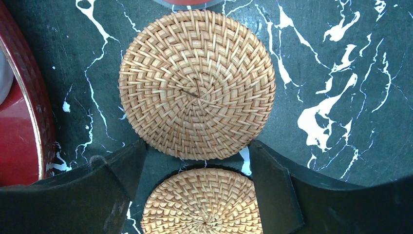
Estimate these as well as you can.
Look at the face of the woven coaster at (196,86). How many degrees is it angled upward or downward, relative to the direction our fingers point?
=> Up by 31°.
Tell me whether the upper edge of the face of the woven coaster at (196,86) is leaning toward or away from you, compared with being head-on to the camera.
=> Toward.
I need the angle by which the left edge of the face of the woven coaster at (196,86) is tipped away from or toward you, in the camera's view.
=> Away by 3°.
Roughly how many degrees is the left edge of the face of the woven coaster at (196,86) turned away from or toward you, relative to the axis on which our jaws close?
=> Away by 1°.
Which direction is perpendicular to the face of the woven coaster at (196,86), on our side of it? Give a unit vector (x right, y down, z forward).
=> x=-0.01, y=0.32, z=-0.95
